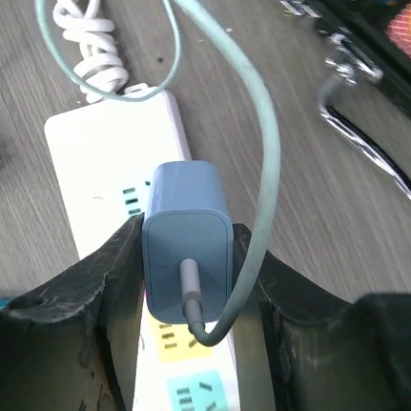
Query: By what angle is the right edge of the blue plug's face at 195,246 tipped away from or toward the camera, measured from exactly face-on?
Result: 1° away
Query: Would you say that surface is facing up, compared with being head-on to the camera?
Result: no
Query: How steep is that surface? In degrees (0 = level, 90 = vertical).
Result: 11°
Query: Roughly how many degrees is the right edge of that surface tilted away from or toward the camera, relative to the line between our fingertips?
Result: 1° away
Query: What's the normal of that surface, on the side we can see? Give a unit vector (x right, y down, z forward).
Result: (0.04, 0.26, -0.96)
